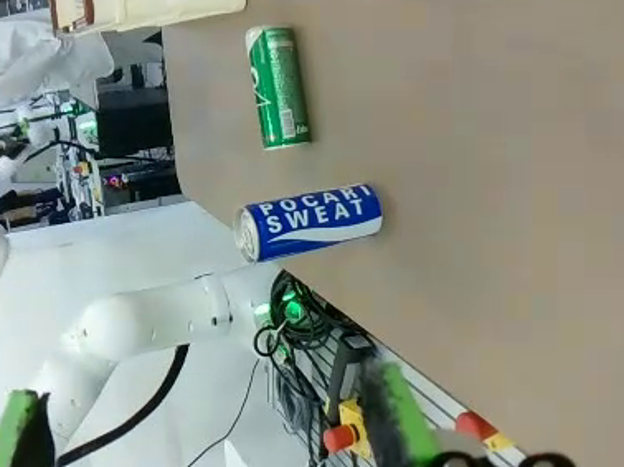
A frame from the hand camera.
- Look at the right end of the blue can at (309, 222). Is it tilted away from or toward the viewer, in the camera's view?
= away from the viewer
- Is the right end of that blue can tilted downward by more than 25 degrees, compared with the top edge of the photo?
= no
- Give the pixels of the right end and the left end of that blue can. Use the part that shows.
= (381, 204) and (237, 240)
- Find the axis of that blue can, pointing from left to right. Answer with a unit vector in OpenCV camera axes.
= (0.88, -0.23, 0.41)
